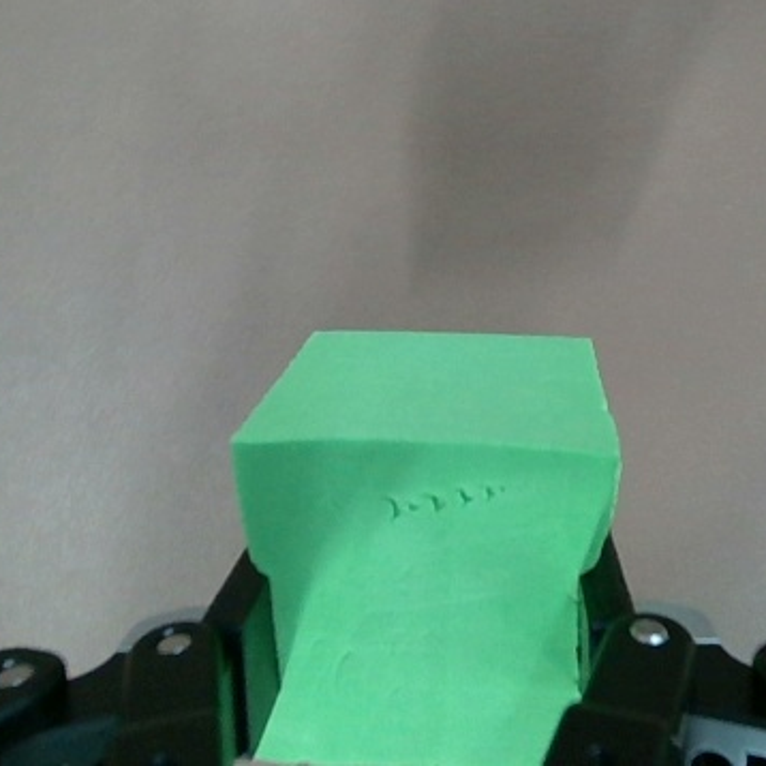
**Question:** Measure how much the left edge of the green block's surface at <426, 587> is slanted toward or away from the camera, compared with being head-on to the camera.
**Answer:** Away by 3 degrees.

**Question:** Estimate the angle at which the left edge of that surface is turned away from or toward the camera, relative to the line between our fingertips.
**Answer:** Toward by 1 degree.

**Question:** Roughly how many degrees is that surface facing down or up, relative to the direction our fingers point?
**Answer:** Down by 3 degrees.

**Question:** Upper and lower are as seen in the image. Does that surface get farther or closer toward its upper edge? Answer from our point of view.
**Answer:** Closer.

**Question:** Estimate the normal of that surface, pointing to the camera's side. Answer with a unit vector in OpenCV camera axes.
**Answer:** (-0.09, 0.31, -0.94)

